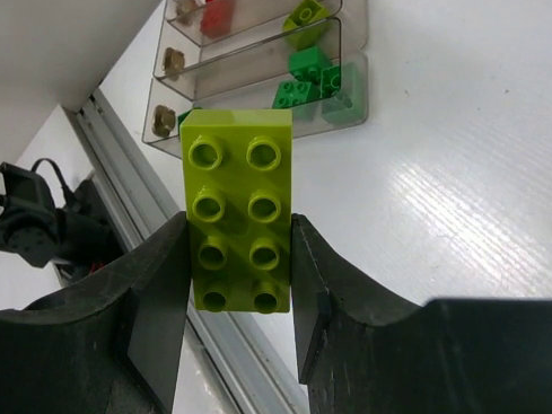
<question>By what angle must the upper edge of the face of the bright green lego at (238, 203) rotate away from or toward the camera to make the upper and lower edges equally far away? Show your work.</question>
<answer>Normal (right, down, forward): (-0.03, 0.40, -0.92)
Result: Turn it away from the camera by 23 degrees</answer>
